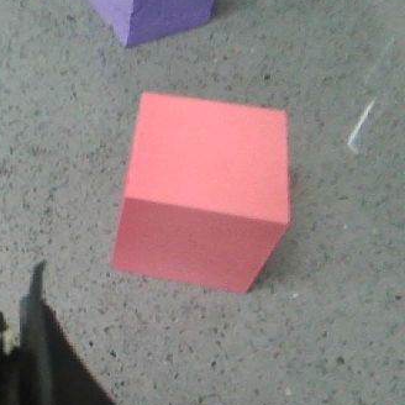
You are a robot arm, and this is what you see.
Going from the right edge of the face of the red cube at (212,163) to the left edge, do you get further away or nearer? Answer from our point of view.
nearer
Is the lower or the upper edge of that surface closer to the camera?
lower
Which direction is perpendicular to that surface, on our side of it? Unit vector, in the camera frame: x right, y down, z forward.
[0.21, -0.57, -0.79]
